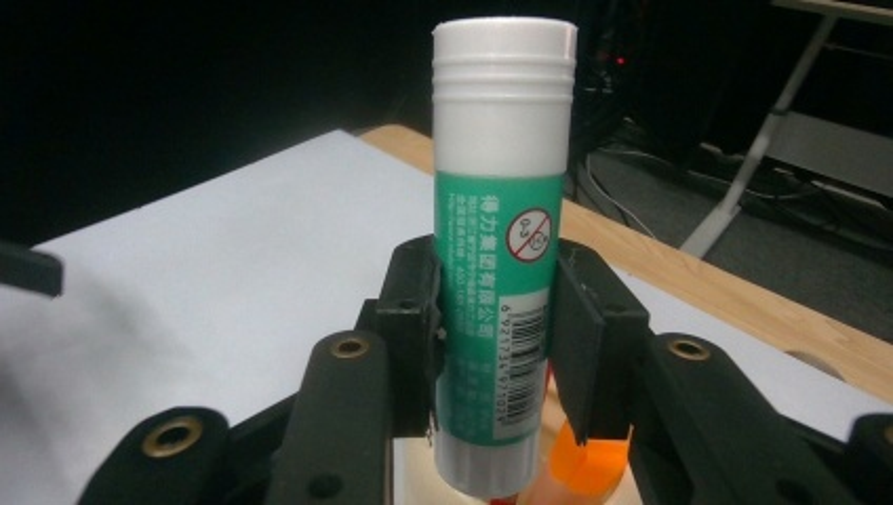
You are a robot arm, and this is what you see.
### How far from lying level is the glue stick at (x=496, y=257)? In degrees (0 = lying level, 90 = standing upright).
65°

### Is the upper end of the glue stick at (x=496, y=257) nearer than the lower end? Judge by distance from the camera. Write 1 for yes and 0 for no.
1

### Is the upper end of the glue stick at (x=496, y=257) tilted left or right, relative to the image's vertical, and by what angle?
right by 2°

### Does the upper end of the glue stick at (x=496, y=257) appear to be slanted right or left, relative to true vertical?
left

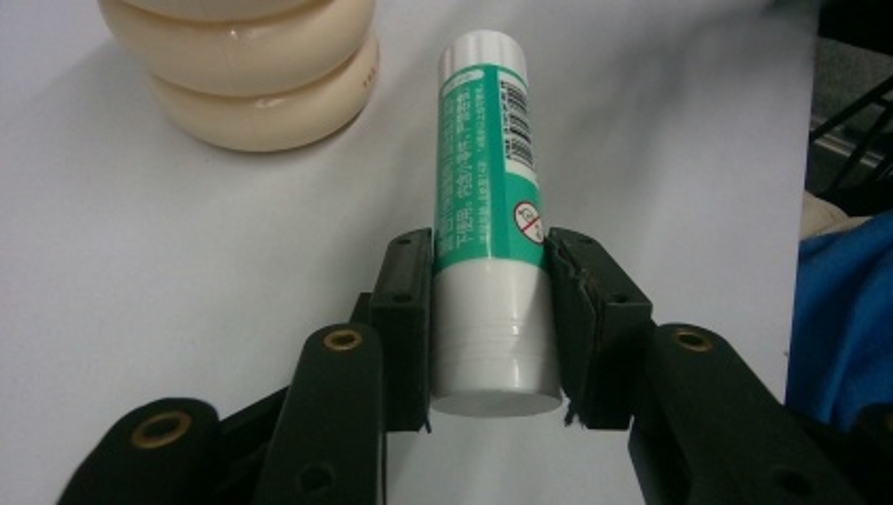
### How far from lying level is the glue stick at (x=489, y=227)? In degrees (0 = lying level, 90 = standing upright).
0°

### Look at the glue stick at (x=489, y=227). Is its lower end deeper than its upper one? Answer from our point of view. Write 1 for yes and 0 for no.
0

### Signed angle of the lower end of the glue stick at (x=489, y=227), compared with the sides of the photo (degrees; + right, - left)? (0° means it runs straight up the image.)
3

